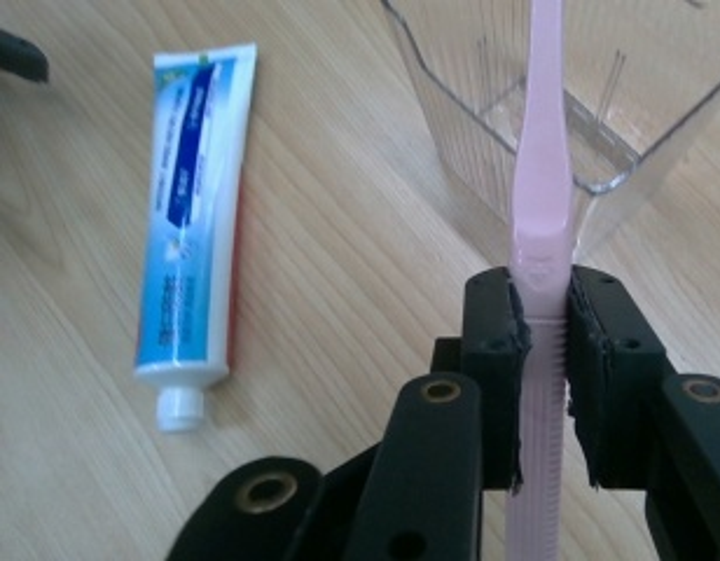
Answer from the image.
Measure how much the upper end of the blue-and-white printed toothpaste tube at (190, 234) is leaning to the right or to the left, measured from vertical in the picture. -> 4 degrees to the right
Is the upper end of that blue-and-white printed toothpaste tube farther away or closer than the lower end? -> farther away
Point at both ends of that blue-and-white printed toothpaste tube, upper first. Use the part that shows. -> (204, 32) and (178, 431)
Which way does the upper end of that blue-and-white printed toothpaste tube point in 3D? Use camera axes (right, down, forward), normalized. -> x=-0.06, y=-0.92, z=0.39
